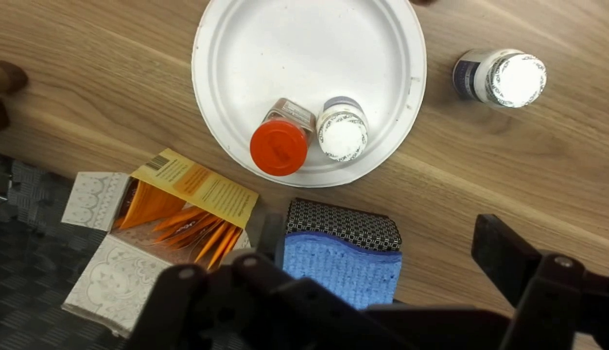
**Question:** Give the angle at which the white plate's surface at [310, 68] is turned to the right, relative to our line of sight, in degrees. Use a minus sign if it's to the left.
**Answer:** -3

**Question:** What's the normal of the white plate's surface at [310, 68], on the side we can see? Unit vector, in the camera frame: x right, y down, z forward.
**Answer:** (-0.06, 0.33, -0.94)

